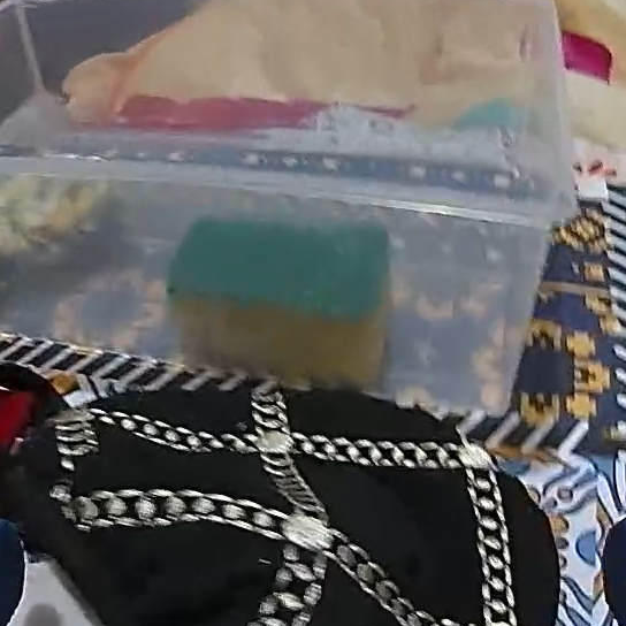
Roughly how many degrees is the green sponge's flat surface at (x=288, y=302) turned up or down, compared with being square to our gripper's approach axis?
34° down.

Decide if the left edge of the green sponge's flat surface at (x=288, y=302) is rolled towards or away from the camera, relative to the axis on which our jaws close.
Away from the camera.

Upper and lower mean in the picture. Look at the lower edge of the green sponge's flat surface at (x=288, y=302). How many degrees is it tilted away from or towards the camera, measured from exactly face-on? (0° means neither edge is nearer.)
47° away from the camera.

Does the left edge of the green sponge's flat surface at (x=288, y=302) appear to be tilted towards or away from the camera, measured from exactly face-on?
Away from the camera.

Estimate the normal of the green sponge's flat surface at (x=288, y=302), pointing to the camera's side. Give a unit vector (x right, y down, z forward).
x=-0.25, y=0.72, z=-0.65

